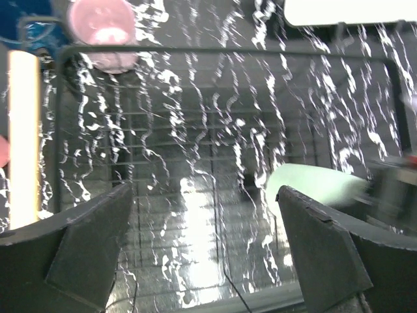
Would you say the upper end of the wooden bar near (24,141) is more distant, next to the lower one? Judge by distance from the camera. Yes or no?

Yes.

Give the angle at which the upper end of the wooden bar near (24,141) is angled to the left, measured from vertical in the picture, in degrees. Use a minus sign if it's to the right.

0

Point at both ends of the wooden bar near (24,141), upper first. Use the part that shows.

(23,51) and (24,227)

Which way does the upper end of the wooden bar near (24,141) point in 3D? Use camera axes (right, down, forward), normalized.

x=-0.09, y=-0.99, z=0.12

